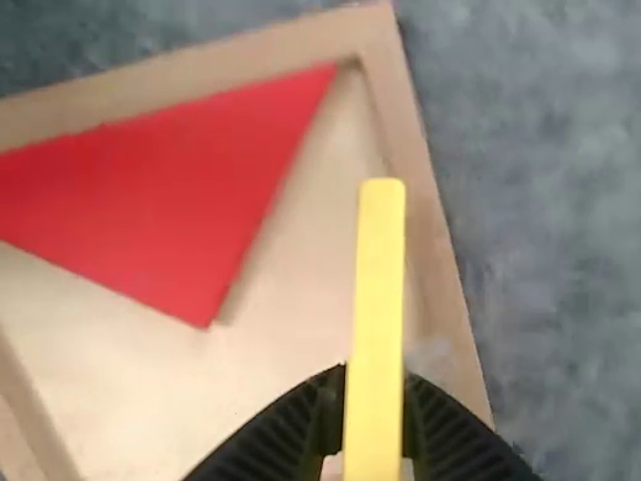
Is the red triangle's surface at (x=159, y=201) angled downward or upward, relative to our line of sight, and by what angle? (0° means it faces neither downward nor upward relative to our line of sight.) 5° down
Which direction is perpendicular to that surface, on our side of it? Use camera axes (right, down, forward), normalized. (0.03, 0.15, -0.99)
